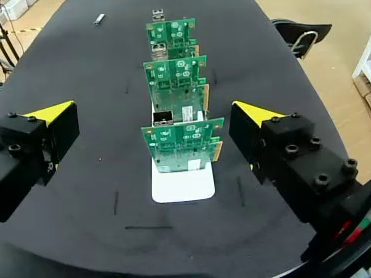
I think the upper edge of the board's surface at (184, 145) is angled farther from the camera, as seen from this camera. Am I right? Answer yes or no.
no
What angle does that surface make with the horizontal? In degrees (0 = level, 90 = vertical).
89°
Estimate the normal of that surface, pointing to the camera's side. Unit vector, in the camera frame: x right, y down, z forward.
x=0.11, y=0.88, z=-0.46
